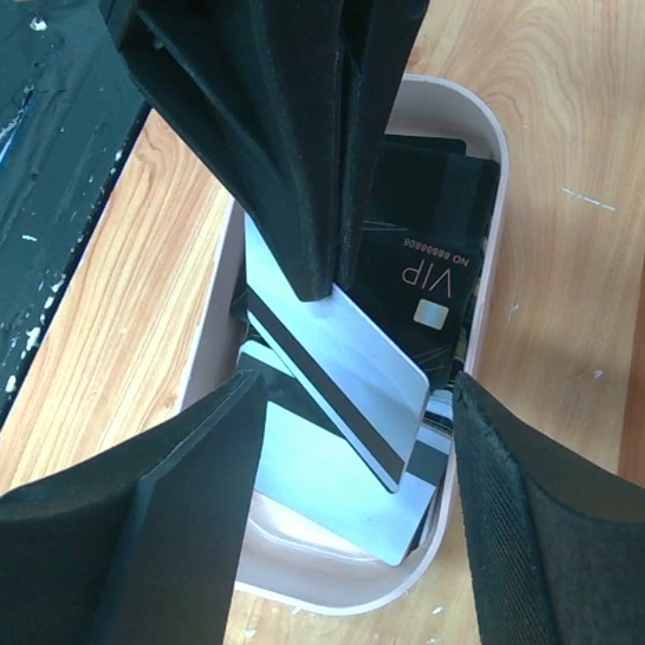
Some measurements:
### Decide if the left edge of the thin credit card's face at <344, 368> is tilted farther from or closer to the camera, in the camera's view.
farther

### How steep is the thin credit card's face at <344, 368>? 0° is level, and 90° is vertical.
48 degrees

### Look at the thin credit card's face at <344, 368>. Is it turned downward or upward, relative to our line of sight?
down

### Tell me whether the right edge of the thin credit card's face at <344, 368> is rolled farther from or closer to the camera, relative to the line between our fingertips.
closer

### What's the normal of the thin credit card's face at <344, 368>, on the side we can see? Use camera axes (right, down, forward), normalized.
[-0.75, 0.37, -0.55]

